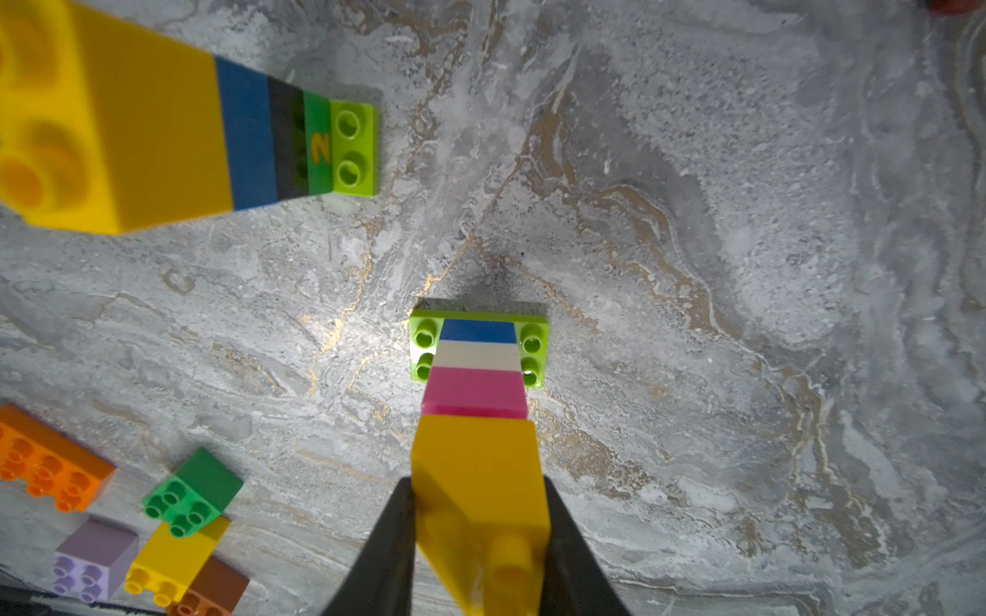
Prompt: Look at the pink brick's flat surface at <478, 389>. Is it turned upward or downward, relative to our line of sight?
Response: Up

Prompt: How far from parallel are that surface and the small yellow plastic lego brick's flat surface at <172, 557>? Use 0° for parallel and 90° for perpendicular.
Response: 54 degrees

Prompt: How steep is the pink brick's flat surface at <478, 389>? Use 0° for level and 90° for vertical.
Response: 88 degrees

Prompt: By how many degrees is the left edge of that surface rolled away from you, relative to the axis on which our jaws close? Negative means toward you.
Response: -3

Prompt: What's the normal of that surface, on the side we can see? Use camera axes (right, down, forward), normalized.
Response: x=0.08, y=-0.92, z=-0.39

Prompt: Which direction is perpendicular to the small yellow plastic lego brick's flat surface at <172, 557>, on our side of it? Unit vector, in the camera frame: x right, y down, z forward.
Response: x=0.48, y=-0.25, z=-0.84

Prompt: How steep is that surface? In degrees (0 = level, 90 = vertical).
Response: 46 degrees

